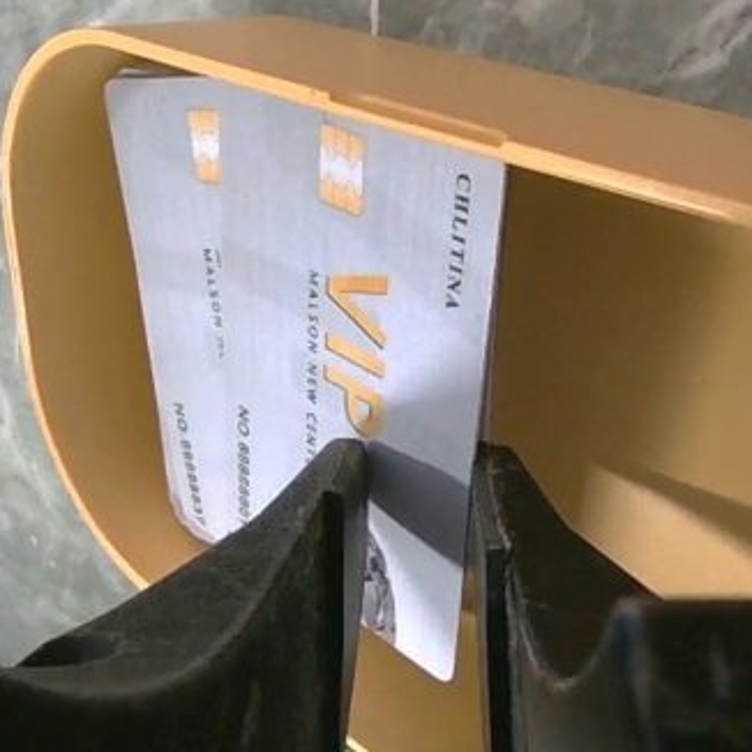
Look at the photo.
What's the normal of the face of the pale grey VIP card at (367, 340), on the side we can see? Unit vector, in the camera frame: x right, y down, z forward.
x=-0.69, y=0.34, z=-0.64
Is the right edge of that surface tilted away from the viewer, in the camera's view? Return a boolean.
false
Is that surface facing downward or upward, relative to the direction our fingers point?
up
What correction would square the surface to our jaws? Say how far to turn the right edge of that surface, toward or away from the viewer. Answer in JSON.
{"turn": "away", "degrees": 39}
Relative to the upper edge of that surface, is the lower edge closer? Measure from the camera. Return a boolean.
false
